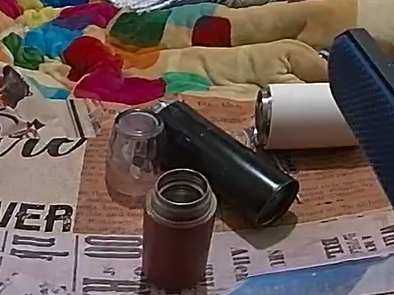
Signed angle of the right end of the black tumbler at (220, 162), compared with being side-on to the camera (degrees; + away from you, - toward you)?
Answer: -31
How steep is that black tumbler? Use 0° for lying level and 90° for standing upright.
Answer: 4 degrees
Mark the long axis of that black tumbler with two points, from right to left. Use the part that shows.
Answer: (283, 214) and (158, 107)
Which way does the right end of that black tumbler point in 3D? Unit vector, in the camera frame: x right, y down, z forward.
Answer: [0.61, 0.57, -0.55]
